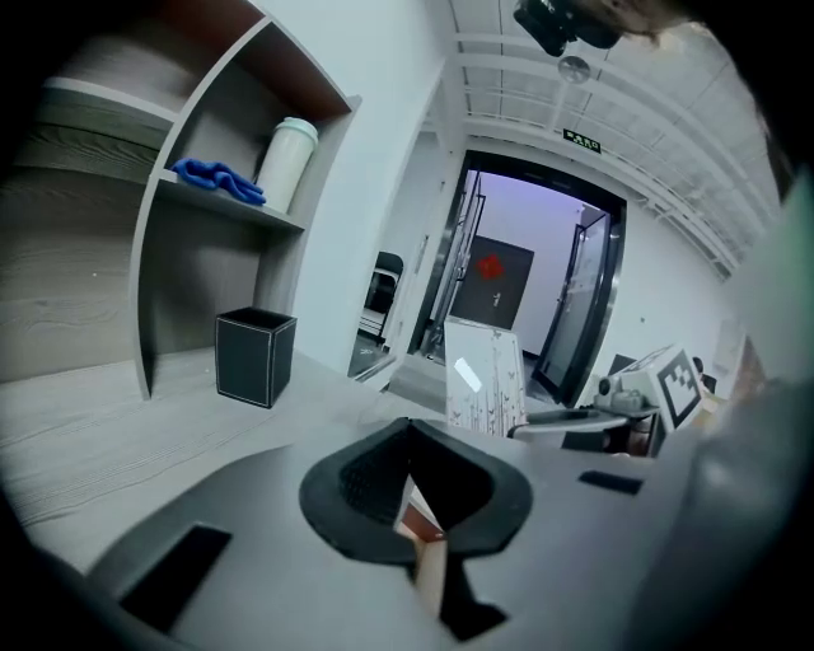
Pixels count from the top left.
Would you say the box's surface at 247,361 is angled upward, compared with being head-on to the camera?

Nope.

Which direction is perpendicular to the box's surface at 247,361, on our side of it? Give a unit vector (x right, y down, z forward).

(0.20, 0.22, -0.95)

